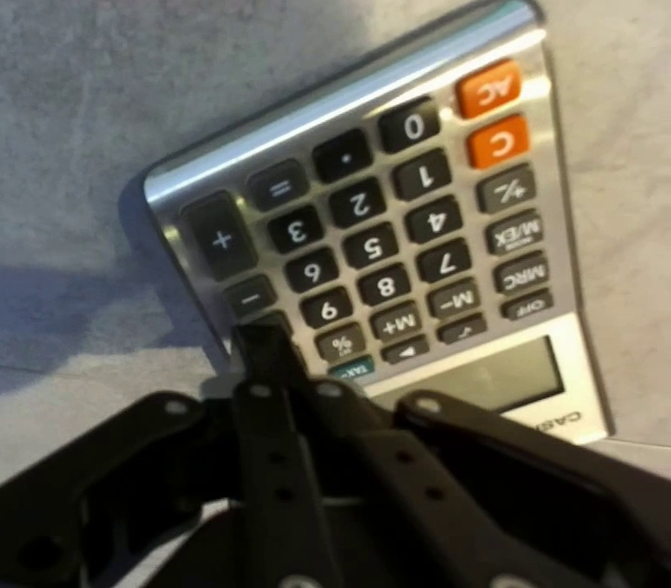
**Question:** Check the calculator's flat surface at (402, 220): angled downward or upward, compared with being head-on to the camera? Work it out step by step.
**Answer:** Normal (right, down, forward): [0.28, 0.52, -0.81]
Result: downward

